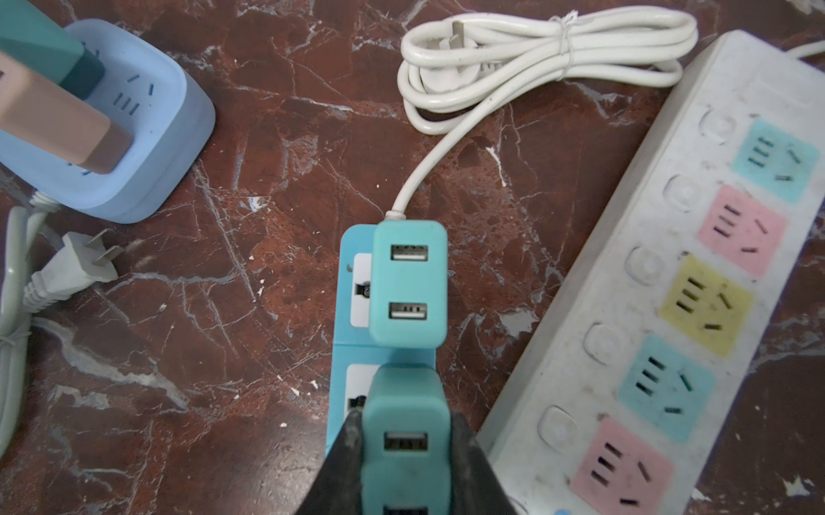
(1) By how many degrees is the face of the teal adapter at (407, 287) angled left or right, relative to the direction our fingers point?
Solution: 3 degrees left
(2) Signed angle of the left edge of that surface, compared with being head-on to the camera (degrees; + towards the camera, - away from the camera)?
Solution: -1
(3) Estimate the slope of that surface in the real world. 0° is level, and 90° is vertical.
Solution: 2 degrees
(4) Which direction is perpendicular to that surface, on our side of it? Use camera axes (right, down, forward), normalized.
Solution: [0.01, -0.17, -0.99]
